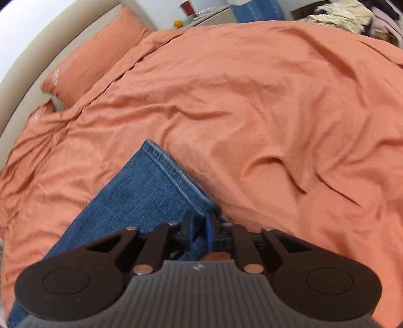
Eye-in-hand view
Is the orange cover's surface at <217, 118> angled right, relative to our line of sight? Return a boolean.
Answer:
false
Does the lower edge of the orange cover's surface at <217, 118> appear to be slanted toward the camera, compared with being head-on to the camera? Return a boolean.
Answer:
true
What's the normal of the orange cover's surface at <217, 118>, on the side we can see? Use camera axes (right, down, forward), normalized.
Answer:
x=-0.45, y=-0.51, z=-0.73
